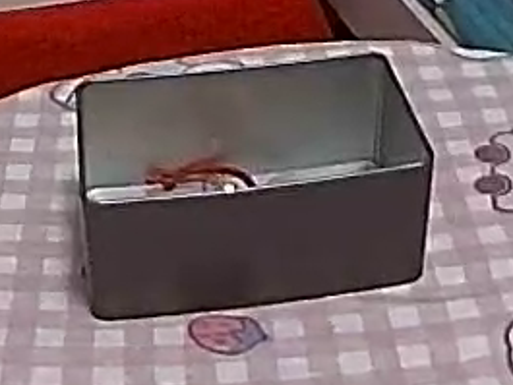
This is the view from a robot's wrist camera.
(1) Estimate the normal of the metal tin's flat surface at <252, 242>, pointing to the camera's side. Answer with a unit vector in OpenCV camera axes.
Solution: (0.18, 0.60, -0.78)
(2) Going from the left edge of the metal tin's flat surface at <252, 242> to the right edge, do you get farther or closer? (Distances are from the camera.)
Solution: farther
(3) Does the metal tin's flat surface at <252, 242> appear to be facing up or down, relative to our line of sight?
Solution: down
